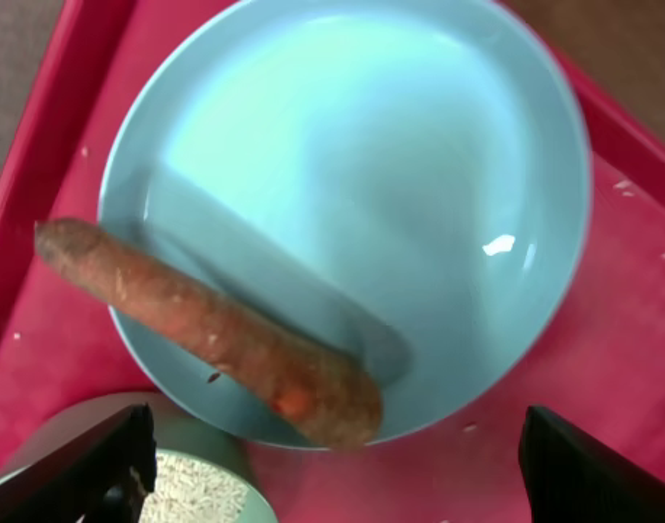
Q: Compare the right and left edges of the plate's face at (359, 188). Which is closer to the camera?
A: left
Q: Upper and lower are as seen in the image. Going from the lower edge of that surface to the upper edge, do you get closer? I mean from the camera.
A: yes
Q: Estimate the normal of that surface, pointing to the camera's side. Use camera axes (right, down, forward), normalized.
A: [0.22, 0.40, -0.89]
